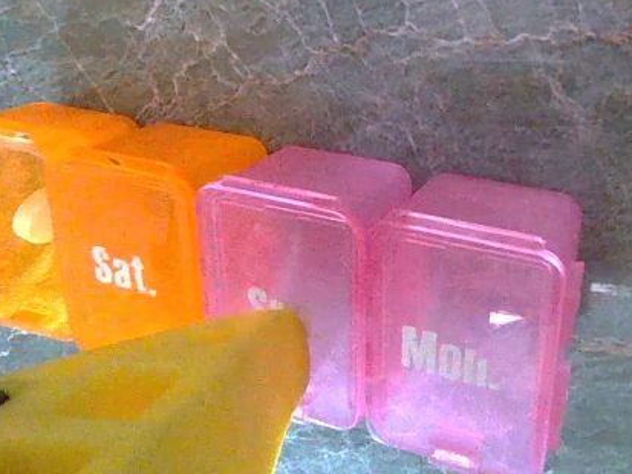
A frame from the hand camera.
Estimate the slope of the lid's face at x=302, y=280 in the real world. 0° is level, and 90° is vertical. 2 deg.
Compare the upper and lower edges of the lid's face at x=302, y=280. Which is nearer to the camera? Upper.
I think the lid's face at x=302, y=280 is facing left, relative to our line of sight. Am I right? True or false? True.
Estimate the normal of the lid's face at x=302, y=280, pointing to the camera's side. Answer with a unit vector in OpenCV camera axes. x=-0.48, y=0.45, z=-0.75
